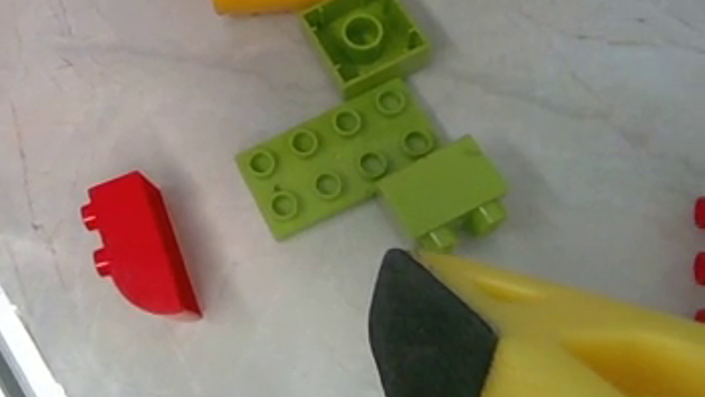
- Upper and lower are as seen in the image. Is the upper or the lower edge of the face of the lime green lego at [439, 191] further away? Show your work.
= Normal (right, down, forward): (-0.01, -0.19, -0.98)
Result: upper
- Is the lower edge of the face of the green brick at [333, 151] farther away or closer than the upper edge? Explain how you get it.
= Normal (right, down, forward): (-0.04, -0.20, -0.98)
Result: closer
